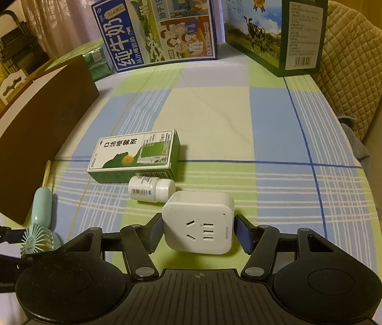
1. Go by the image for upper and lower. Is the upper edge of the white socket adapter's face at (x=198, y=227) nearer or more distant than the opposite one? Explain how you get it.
Normal (right, down, forward): x=-0.19, y=0.23, z=-0.96
Result: Nearer
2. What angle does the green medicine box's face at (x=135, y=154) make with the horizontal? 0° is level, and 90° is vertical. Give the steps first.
Normal (right, down, forward): x=-0.16, y=-0.55, z=-0.82
Up: x=-0.16, y=-0.59, z=-0.79
Result: 2 deg
